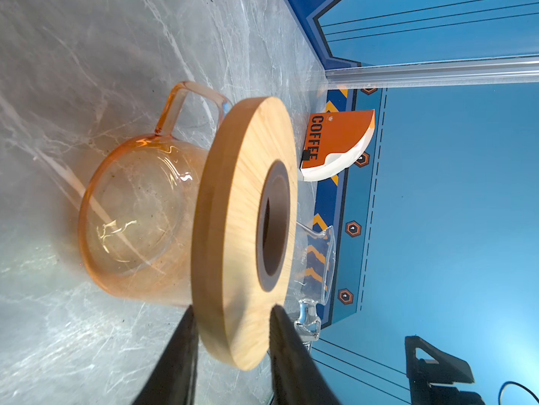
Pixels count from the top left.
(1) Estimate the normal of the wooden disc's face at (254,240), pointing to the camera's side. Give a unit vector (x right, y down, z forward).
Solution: x=0.95, y=0.08, z=-0.31
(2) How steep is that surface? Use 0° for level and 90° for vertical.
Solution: 5°.
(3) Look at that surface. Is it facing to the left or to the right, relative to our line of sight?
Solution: To the right.
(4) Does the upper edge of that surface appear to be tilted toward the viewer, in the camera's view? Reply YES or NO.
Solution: YES
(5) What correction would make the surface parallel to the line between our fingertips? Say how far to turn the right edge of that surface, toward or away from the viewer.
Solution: Turn it toward the viewer by 63°.
